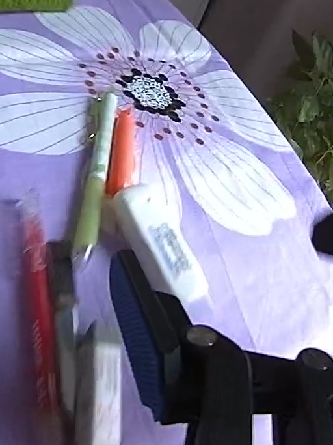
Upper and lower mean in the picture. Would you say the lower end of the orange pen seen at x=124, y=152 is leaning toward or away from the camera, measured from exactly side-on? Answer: toward the camera
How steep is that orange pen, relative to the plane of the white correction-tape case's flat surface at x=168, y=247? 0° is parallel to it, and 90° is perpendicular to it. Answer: 2 degrees
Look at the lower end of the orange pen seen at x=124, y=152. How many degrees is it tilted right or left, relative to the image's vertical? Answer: 4 degrees left
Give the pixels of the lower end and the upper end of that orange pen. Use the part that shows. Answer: x=120, y=197 and x=126, y=106
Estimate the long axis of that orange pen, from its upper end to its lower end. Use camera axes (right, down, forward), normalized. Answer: (0.00, 0.84, -0.54)
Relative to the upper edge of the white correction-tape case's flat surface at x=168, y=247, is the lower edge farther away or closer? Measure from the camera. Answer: closer
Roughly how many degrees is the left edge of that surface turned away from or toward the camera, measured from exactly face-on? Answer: 32 degrees toward the camera
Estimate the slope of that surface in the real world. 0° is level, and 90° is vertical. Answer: 5 degrees
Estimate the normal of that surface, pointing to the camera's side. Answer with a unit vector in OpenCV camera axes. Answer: (0.48, -0.44, -0.76)
